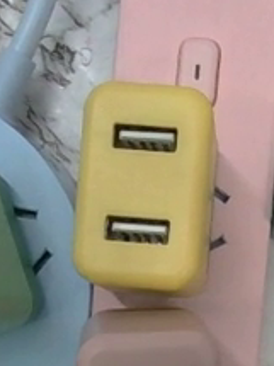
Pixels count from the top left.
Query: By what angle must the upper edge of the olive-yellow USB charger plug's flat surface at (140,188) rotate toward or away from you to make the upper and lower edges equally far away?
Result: Turn it toward me by 8 degrees.
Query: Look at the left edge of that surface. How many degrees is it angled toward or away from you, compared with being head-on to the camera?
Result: Away by 6 degrees.
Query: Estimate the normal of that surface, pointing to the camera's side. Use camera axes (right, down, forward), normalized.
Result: x=-0.11, y=-0.14, z=-0.98
